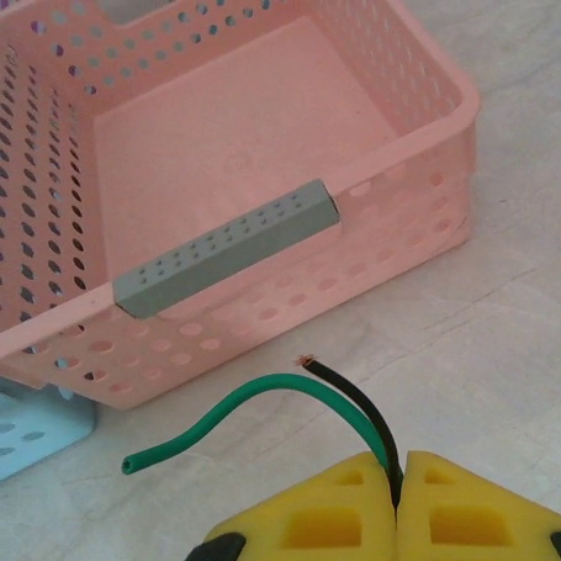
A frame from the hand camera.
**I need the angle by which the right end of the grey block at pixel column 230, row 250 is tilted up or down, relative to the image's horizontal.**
27 degrees up

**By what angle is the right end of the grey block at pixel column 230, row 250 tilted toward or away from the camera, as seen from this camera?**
12 degrees toward

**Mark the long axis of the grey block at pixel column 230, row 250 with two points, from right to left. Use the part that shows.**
column 331, row 199 and column 119, row 306

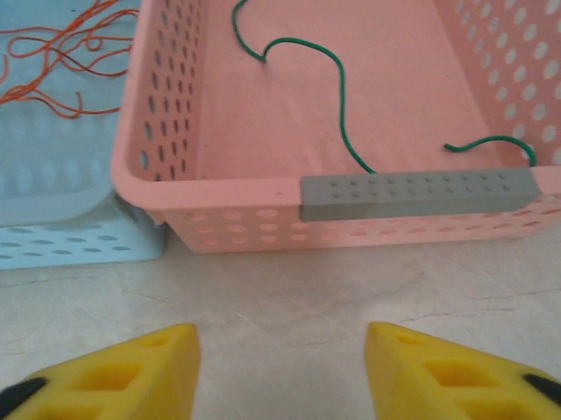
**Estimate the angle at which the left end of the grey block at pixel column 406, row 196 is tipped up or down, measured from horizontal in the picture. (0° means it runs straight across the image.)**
3 degrees down

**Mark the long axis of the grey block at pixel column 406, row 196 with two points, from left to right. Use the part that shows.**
column 300, row 201 and column 539, row 189

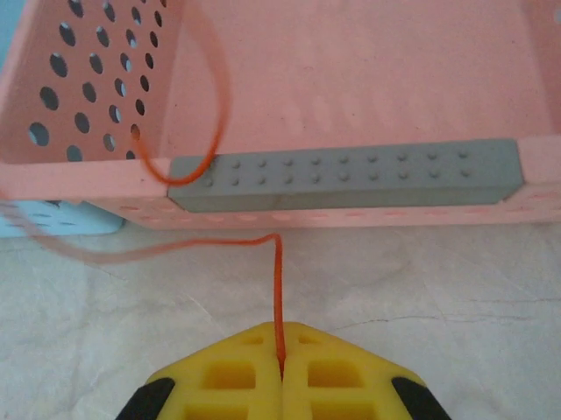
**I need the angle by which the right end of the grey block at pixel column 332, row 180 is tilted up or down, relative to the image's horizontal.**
4 degrees up

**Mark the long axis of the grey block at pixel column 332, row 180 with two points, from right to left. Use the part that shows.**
column 522, row 168 and column 168, row 190

